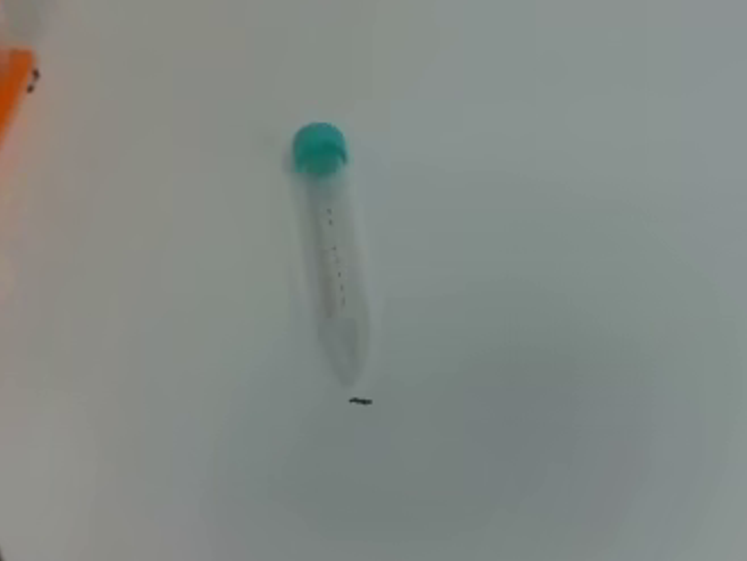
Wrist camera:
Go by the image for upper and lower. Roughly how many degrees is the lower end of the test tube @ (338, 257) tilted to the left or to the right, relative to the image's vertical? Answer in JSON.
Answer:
{"direction": "right", "degrees": 8}
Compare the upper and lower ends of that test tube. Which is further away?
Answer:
The upper end
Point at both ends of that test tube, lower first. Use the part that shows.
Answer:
(355, 391) and (320, 123)
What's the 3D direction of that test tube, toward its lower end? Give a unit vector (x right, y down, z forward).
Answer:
(0.11, 0.76, -0.64)
